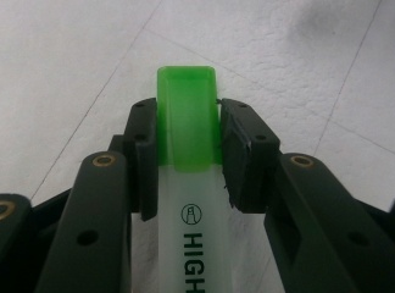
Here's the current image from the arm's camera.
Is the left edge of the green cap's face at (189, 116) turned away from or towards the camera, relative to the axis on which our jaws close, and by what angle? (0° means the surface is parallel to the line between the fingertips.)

0°.

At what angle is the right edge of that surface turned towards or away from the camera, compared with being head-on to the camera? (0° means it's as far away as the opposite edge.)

5° away from the camera.

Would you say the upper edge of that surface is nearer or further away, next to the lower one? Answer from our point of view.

Further away.

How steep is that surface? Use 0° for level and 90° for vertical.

2°.

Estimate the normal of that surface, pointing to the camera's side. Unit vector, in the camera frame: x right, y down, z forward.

[0.10, -0.25, -0.96]

